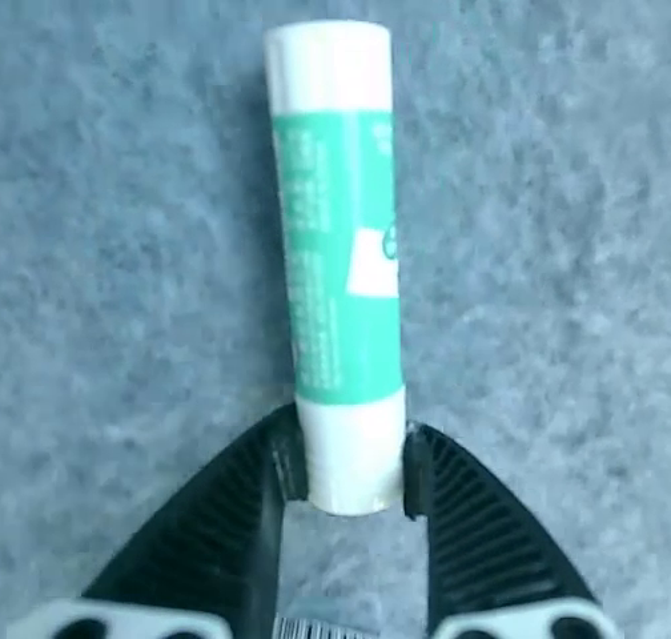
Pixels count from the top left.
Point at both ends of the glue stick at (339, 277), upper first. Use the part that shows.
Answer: (321, 22) and (355, 515)
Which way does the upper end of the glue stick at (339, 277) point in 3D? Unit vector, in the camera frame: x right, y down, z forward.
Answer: x=-0.07, y=-0.94, z=-0.34
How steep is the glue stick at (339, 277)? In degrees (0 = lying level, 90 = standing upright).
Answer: 1°.
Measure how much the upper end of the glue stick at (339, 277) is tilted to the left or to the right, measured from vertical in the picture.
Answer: To the left by 4°.
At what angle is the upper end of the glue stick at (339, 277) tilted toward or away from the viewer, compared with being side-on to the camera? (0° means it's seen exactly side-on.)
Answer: Toward the viewer by 18°.
